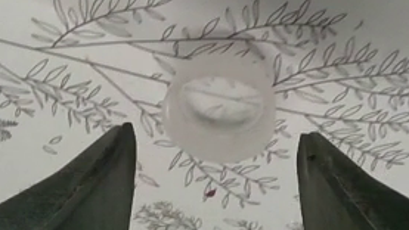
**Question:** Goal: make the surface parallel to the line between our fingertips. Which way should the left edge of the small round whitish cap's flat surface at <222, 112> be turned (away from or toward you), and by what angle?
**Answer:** turn it 6° toward me

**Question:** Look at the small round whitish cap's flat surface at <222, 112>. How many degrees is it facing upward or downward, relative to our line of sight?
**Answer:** 37° down

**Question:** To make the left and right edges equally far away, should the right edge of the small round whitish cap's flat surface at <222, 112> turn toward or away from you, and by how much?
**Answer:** turn it 8° away from me

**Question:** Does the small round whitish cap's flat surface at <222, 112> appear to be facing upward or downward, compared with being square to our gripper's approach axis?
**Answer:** up

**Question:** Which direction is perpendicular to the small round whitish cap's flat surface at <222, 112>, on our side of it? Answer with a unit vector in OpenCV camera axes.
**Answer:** x=-0.14, y=0.61, z=-0.78

